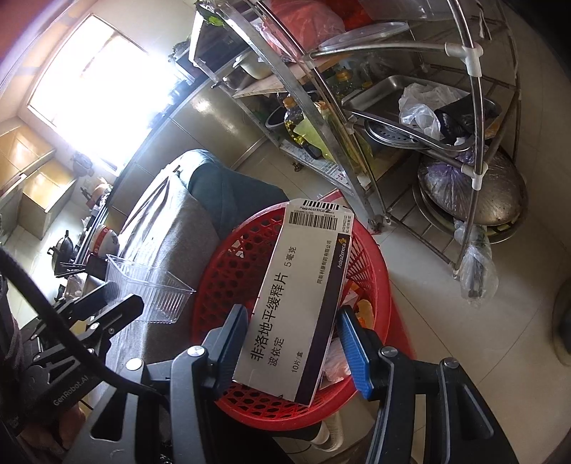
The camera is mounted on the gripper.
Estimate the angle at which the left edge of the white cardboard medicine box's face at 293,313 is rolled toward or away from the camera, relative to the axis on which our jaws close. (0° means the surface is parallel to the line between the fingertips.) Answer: Away by 10 degrees.
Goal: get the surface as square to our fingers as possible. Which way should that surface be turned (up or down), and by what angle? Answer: Turn it down by 41 degrees.
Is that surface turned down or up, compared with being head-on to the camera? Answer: Up.
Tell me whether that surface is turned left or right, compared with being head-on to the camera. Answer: Left.
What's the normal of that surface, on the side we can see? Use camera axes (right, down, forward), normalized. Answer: x=-0.18, y=-0.51, z=-0.84
